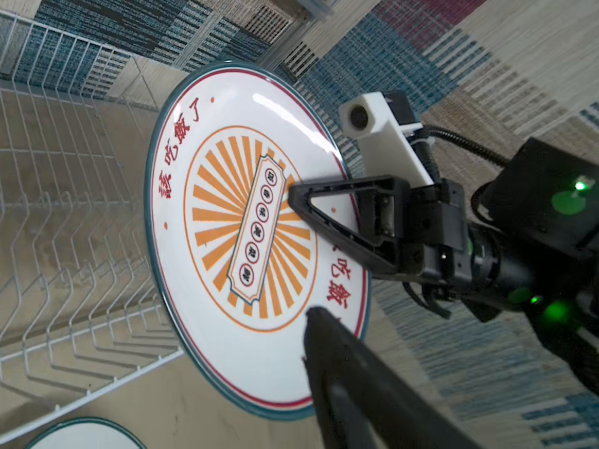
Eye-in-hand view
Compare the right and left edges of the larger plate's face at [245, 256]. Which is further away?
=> The right edge.
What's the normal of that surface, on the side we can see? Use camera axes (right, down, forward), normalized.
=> (0.80, -0.12, -0.58)
